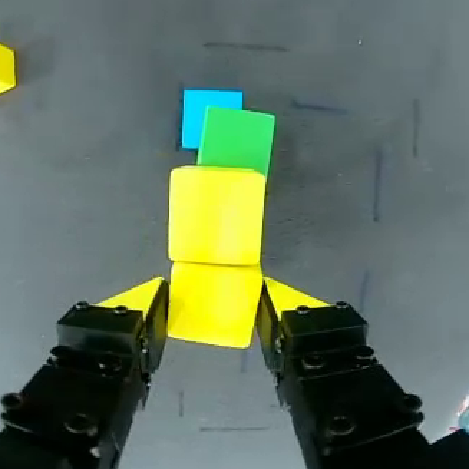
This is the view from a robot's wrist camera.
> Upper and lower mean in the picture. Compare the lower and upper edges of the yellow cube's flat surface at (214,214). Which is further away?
the lower edge
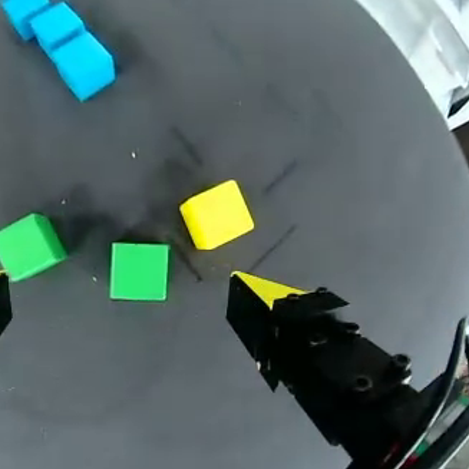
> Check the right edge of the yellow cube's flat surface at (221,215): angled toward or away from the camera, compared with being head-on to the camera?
away from the camera
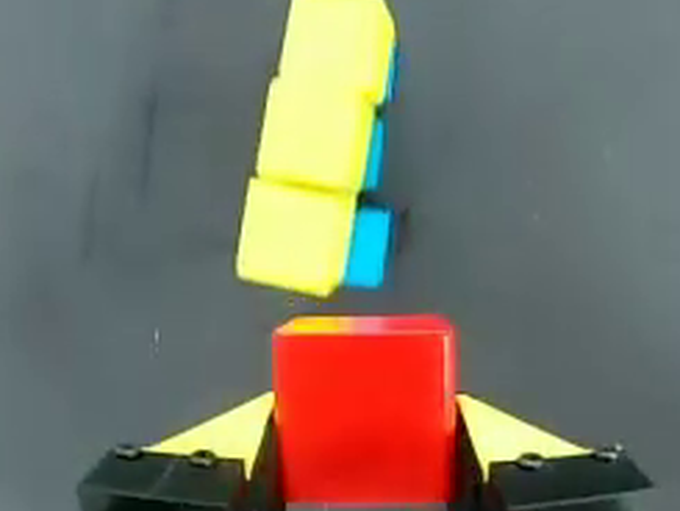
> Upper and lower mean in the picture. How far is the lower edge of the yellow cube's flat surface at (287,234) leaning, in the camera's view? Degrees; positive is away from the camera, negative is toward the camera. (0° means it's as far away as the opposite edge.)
2
